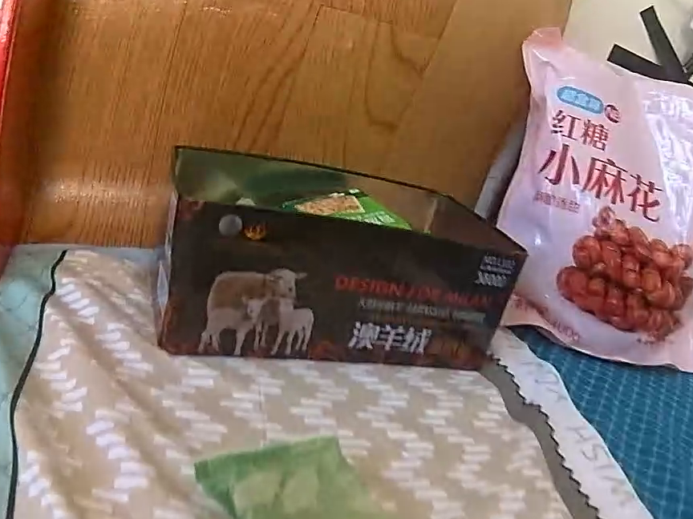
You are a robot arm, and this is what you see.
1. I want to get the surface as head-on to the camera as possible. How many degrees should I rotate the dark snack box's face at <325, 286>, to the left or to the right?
Turn it to the left by 18 degrees
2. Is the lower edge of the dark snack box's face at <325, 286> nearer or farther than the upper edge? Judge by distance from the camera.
Farther
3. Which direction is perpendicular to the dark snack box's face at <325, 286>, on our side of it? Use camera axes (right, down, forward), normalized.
x=0.31, y=0.39, z=-0.86
